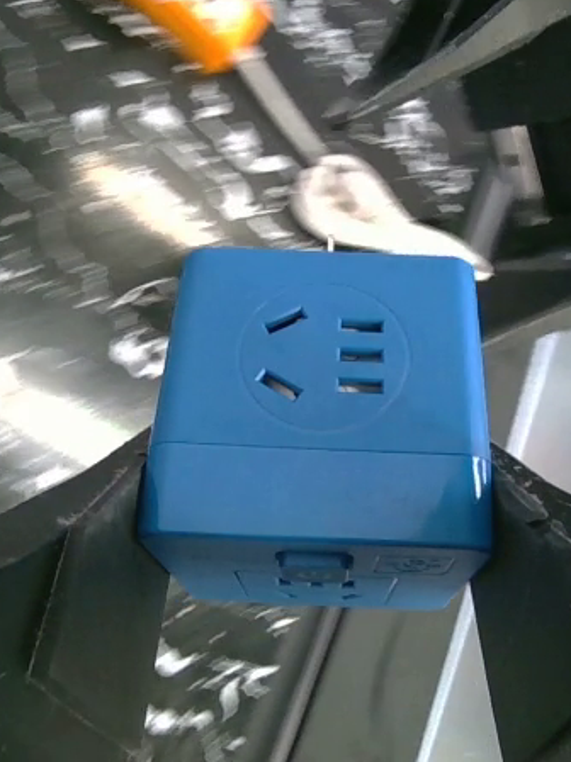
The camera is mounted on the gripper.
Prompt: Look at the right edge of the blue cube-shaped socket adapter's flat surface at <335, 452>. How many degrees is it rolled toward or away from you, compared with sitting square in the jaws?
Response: away by 1 deg

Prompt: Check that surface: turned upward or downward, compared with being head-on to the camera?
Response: up

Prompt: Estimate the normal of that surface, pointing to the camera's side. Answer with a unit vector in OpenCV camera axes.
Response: [-0.04, -0.44, -0.90]

